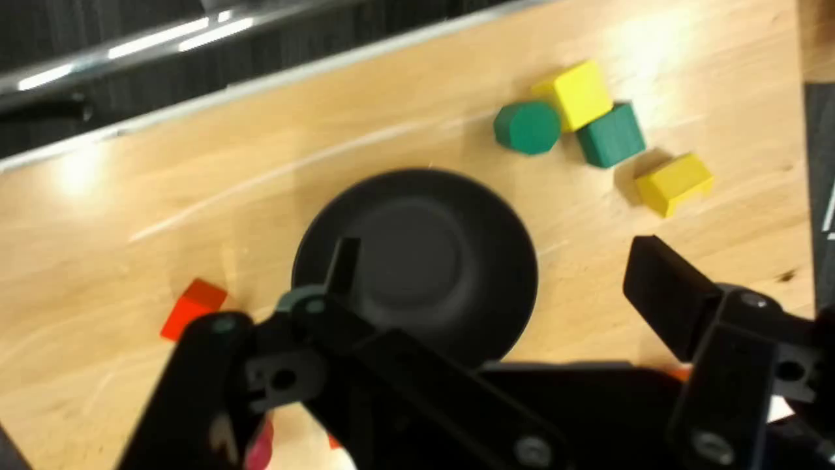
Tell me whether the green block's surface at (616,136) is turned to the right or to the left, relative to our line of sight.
to the right
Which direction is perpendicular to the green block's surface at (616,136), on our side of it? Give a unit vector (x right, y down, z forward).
(0.14, 0.29, -0.95)
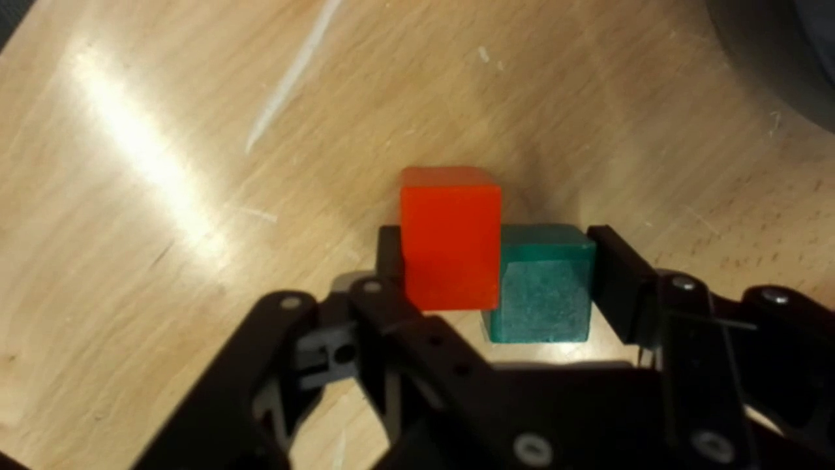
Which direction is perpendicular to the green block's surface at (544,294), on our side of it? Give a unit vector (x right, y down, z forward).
(0.00, 0.25, -0.97)
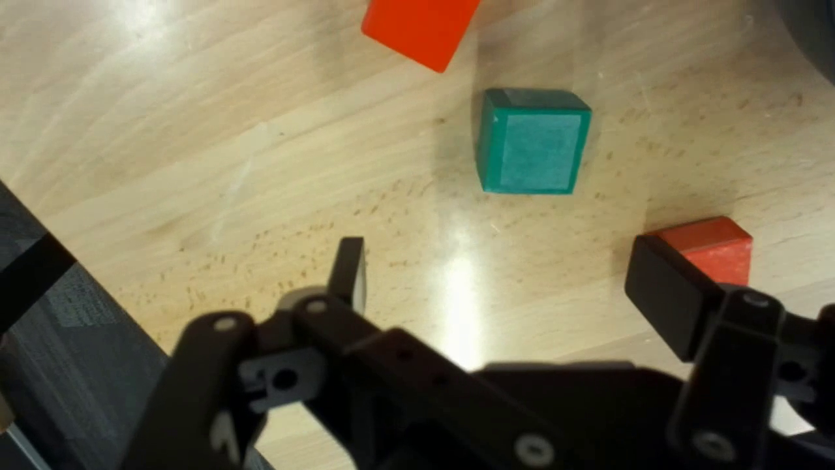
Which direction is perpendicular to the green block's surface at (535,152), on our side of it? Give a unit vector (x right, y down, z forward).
(0.02, 0.52, -0.85)
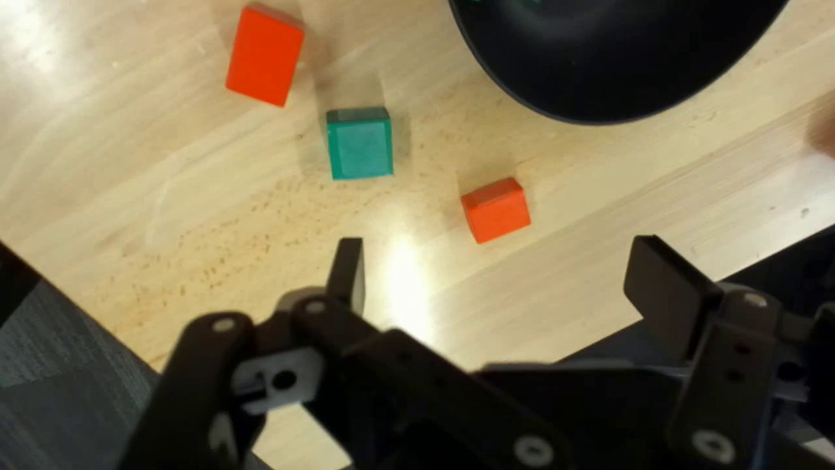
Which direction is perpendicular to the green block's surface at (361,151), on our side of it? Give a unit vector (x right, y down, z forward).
(0.18, 0.49, -0.86)
